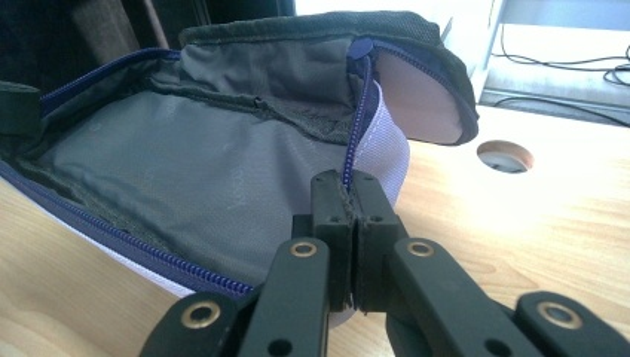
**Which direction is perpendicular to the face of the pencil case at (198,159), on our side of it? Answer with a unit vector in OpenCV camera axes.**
(-0.11, -0.65, -0.75)

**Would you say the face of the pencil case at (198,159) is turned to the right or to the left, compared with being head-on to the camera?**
left

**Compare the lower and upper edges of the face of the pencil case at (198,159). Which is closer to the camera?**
lower

